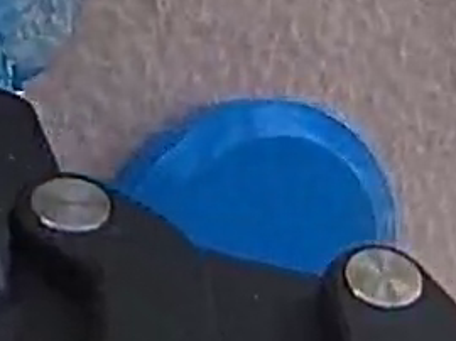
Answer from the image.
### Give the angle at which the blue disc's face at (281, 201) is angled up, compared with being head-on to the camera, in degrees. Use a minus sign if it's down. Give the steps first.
Normal (right, down, forward): [0.45, 0.08, -0.89]
Result: -7

